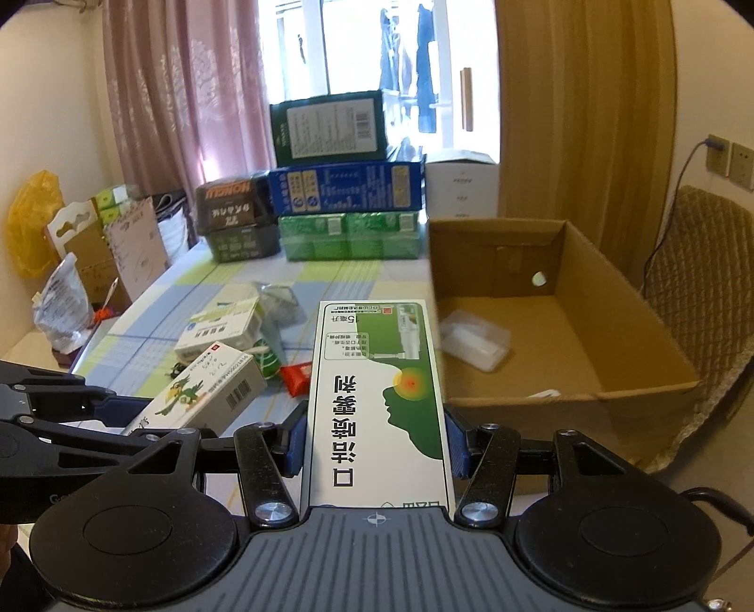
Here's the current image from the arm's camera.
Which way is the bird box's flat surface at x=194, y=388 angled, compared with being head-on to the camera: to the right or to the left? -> Left
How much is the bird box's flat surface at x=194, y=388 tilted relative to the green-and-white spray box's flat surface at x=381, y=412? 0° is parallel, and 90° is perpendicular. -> 11 degrees
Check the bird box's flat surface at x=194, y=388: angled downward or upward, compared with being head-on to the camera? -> Up
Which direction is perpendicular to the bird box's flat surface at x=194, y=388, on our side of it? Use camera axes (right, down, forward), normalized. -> (-0.13, -0.79, -0.59)
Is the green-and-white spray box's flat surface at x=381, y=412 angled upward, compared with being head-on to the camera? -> Yes
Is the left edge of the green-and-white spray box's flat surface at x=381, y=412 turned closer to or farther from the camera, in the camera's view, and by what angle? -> Closer by 1 degree
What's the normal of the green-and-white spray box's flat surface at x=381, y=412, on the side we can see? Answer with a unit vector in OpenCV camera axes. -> (0.01, -0.73, -0.69)
